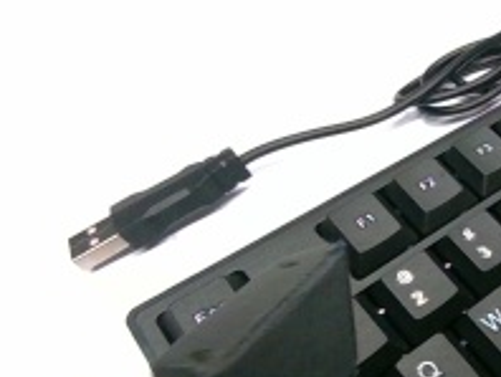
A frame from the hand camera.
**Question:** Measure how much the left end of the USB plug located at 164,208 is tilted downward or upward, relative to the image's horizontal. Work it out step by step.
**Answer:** Ends: left 73,261; right 242,161
Result: Down by 30 degrees

